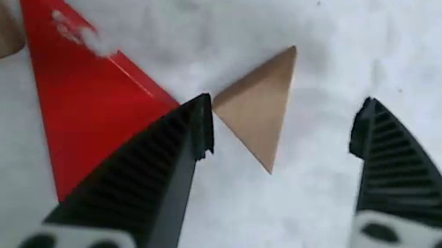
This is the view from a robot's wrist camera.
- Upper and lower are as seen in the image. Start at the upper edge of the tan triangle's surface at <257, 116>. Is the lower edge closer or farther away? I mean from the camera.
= farther away
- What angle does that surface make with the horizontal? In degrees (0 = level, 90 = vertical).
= 4 degrees
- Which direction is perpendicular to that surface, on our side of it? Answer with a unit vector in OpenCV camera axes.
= [-0.03, 0.49, -0.87]
